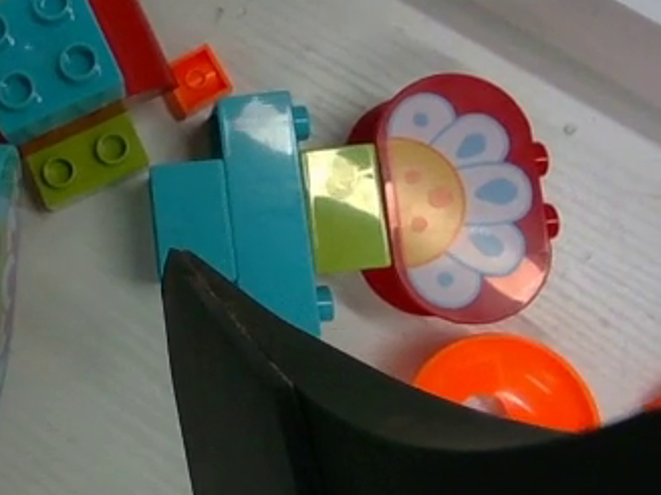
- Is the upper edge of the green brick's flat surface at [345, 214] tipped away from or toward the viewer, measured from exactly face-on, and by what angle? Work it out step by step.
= Normal (right, down, forward): x=0.20, y=-0.01, z=-0.98
Result: 3° away from the viewer
